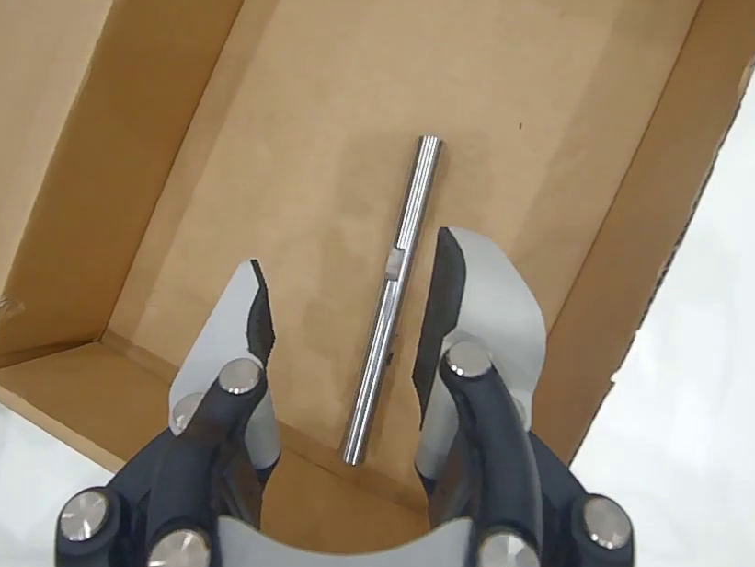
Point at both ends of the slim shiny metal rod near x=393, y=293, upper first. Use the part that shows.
x=430, y=134 and x=350, y=465

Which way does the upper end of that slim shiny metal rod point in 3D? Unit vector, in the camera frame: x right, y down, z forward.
[0.24, -0.96, -0.12]

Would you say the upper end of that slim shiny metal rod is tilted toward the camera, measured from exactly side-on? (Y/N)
Y

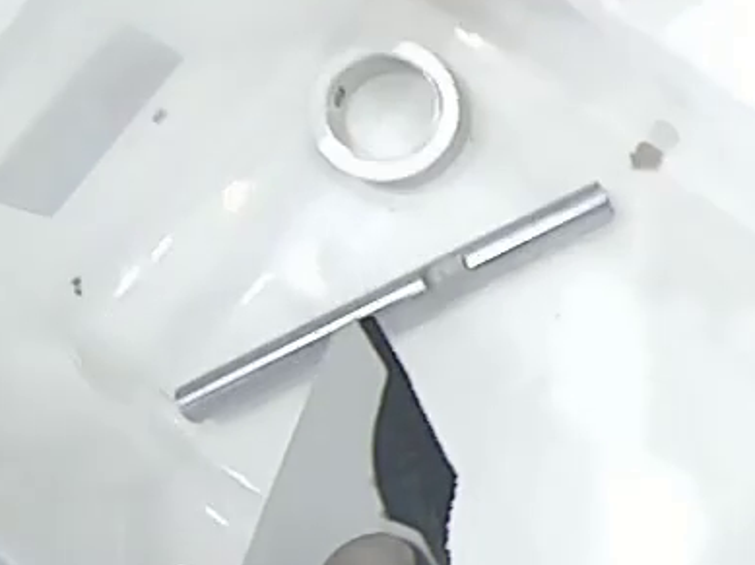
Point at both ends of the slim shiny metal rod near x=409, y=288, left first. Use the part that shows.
x=172, y=397 and x=609, y=197

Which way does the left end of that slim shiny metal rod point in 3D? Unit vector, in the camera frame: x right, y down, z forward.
[-0.87, 0.43, 0.25]

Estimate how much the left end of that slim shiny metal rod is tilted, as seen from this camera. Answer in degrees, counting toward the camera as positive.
-14

